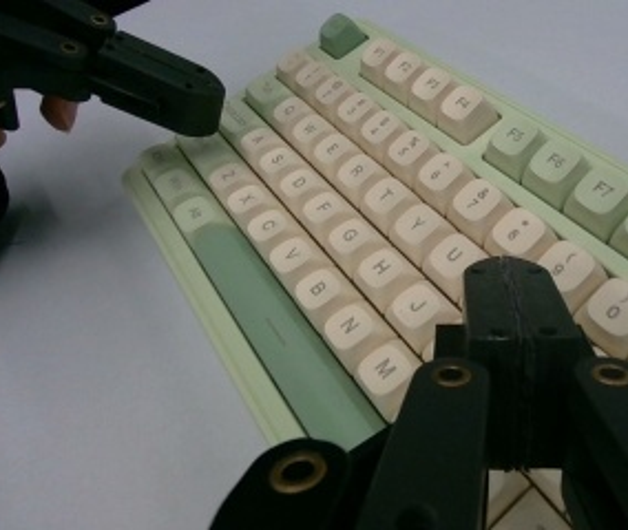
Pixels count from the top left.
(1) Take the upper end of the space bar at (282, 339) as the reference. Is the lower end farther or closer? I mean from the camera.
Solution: closer
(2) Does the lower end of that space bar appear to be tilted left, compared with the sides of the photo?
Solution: no
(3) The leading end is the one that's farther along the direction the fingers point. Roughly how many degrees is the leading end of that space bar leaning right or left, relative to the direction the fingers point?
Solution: 44° left
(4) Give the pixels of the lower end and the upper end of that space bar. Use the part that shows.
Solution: (357, 448) and (205, 226)
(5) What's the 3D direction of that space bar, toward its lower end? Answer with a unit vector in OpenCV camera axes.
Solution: [0.46, 0.57, -0.68]
